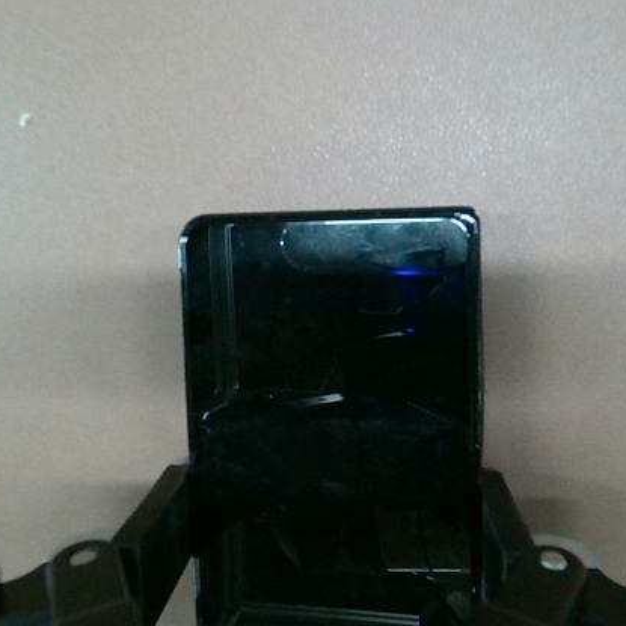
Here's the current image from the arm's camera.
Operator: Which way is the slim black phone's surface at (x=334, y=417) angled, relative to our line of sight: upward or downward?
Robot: Down.
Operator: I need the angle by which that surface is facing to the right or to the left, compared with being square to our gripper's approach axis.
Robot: 6 deg left.
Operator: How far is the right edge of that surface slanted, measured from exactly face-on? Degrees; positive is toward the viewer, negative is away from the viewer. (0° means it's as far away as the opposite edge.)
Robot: 10
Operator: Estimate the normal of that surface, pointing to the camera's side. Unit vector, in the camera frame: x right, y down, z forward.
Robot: (-0.21, 0.13, -0.97)
